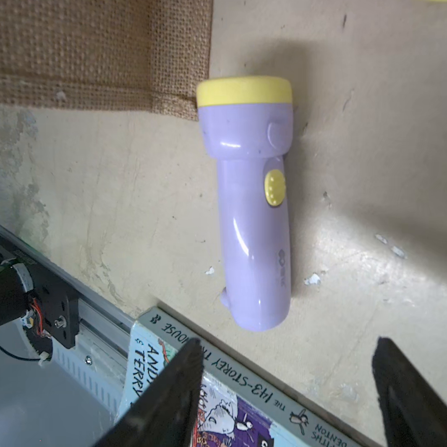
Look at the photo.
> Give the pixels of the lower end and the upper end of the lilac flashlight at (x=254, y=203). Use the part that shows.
(x=265, y=330) and (x=242, y=76)
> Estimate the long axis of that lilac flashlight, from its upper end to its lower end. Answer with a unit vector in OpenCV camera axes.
[0.13, 0.93, 0.35]
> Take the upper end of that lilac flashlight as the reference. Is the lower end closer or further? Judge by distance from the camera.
Further
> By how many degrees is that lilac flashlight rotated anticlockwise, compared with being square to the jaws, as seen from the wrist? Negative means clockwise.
4
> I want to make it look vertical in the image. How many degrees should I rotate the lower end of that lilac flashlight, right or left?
Turn it left by 5°
